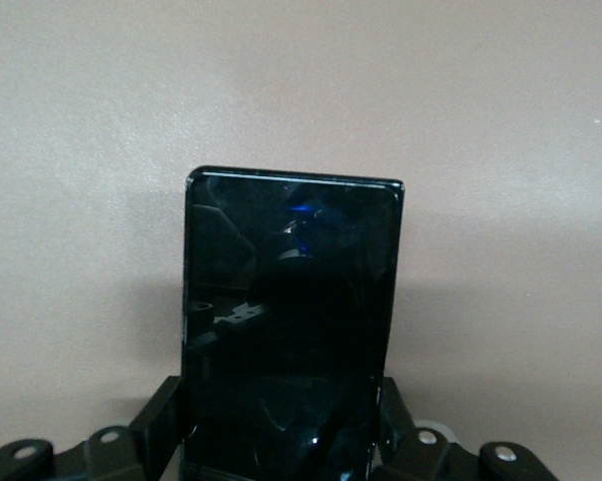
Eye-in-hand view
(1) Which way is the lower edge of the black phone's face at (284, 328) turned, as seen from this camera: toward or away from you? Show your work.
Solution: Normal (right, down, forward): x=-0.06, y=0.11, z=-0.99
Result: away from me
